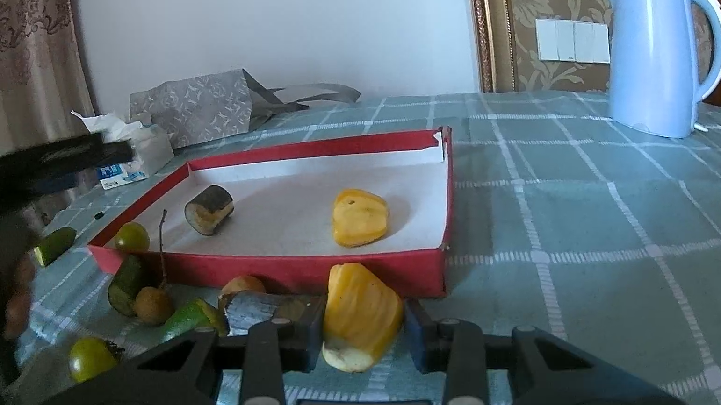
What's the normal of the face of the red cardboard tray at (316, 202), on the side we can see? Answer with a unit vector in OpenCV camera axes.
x=-0.17, y=-0.85, z=-0.49
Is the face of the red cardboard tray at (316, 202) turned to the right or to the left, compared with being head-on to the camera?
Left.
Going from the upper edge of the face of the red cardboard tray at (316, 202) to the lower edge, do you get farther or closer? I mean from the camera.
Closer.
